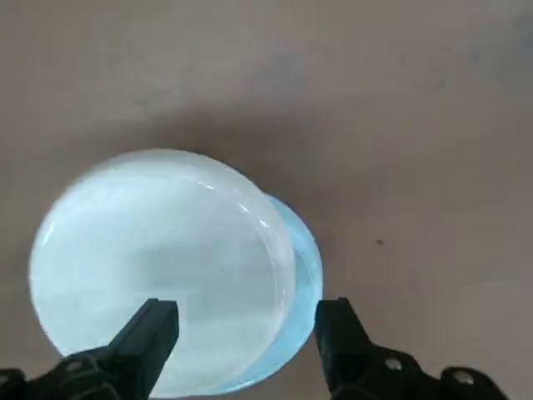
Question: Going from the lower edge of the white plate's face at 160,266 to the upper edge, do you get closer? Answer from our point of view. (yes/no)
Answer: yes

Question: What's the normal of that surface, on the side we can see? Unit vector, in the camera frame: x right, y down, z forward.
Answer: [0.15, 0.28, -0.95]

